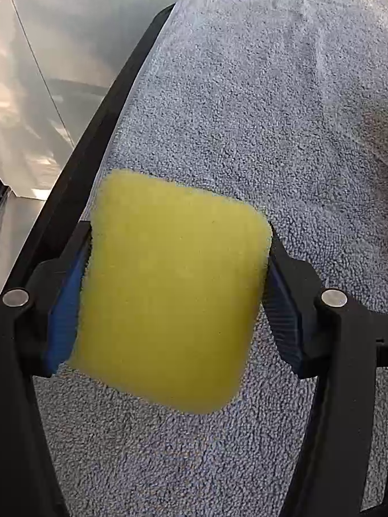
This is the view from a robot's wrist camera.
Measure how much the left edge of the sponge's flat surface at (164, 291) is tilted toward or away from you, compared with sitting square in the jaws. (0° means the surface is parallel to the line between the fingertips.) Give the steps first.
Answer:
Normal (right, down, forward): (0.04, -0.21, -0.98)
Line between the fingertips: (1.00, -0.01, 0.08)
Result: away by 2°
